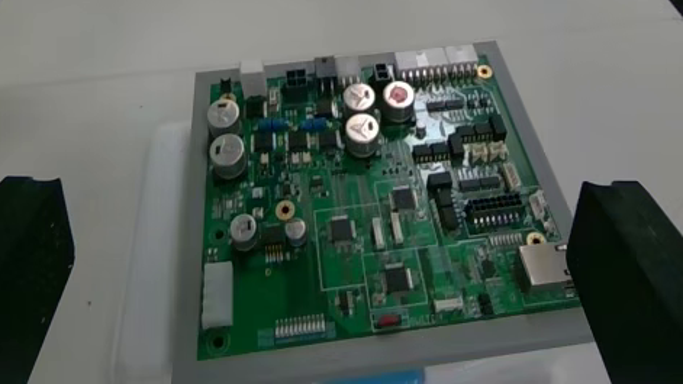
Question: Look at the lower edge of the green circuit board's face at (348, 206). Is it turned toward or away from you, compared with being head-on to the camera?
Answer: toward me

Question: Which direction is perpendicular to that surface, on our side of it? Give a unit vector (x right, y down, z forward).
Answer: (-0.01, -0.43, -0.90)

